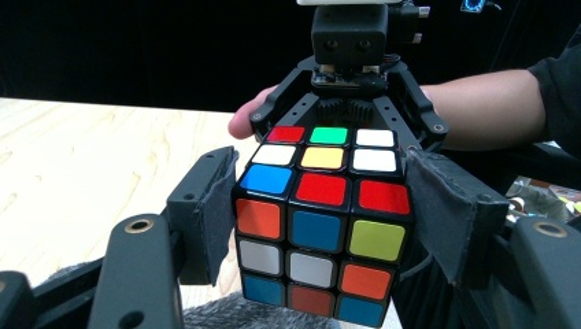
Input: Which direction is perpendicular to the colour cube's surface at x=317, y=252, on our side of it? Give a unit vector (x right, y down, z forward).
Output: (-0.25, 0.42, -0.87)
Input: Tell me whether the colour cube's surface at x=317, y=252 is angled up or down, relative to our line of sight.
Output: Down.
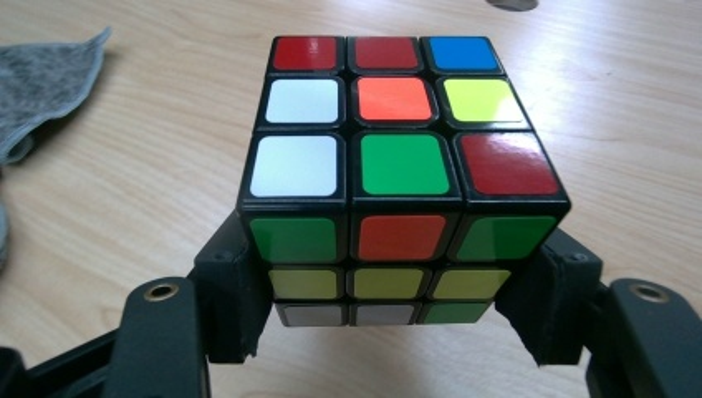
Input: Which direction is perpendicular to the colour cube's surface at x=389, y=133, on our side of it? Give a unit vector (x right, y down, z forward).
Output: (0.00, -0.55, -0.83)
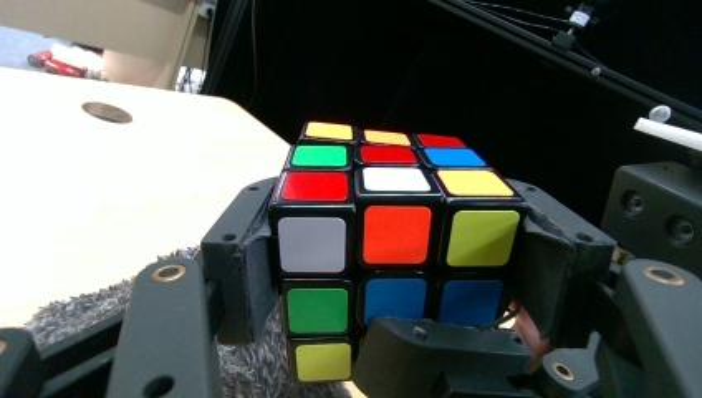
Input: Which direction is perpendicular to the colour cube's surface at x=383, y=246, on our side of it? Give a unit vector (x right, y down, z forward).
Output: (-0.01, 0.34, -0.94)
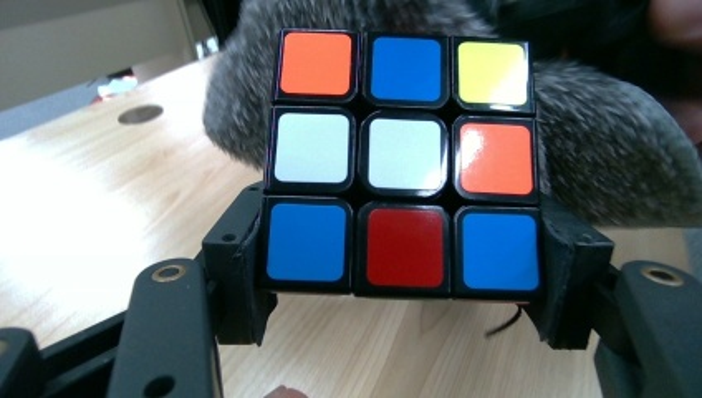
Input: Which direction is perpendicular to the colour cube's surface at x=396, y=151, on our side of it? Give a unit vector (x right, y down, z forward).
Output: (-0.02, -0.11, -0.99)
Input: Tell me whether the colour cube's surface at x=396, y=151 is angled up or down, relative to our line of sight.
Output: Up.
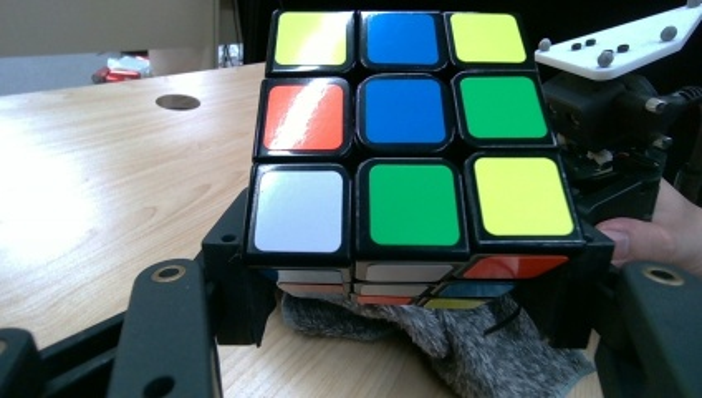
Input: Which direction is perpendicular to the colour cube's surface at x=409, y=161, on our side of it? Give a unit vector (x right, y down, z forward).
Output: (-0.02, -0.35, -0.94)
